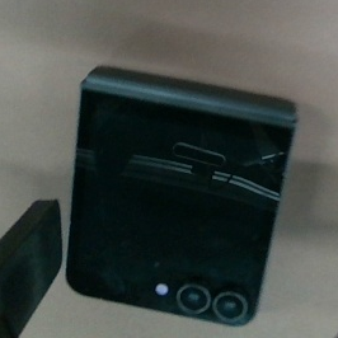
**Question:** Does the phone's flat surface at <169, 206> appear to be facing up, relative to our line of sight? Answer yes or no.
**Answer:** no

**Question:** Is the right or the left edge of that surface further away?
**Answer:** the left edge

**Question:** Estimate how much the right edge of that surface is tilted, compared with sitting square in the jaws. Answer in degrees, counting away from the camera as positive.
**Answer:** -6

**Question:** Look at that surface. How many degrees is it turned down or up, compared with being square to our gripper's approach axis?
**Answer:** down by 6 degrees

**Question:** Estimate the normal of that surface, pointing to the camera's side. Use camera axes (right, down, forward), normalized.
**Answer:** (-0.22, 0.46, -0.86)

